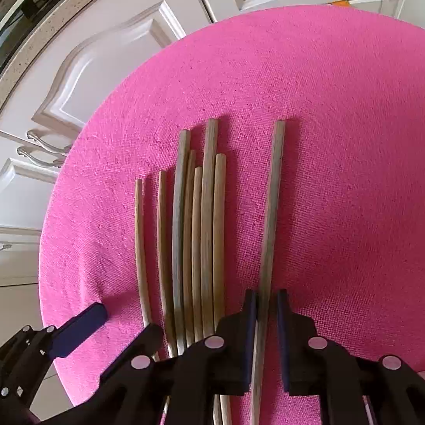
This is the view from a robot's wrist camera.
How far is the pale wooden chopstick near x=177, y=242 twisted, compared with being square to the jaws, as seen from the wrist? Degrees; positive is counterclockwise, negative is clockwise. -1
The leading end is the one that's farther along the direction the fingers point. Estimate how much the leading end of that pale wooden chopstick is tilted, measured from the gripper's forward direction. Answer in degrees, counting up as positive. 74
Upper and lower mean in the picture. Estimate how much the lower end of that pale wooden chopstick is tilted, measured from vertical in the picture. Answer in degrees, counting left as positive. 1
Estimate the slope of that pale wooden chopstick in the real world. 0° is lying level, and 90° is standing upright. 1°
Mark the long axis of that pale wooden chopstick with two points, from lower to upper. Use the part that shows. x=182, y=354 and x=185, y=129
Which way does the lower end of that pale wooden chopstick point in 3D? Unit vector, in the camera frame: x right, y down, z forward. [-0.03, 0.99, -0.11]
